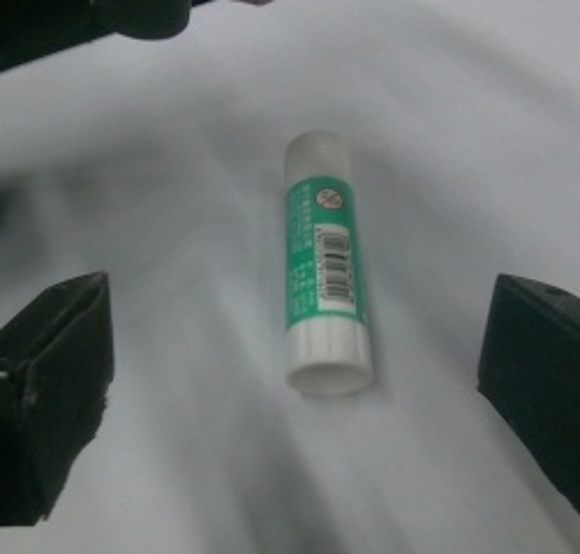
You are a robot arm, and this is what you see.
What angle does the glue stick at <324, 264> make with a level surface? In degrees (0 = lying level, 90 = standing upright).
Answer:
2°
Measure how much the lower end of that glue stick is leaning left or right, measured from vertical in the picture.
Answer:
Right by 5°
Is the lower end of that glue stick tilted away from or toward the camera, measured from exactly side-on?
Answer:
Toward the camera
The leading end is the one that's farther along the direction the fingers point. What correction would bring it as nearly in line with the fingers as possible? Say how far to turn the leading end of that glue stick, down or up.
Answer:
Turn it down by 38°
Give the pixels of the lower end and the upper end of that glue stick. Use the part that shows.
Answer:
<336, 395> and <311, 132>
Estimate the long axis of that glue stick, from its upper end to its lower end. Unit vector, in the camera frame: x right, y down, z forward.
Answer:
[0.04, 0.83, -0.56]
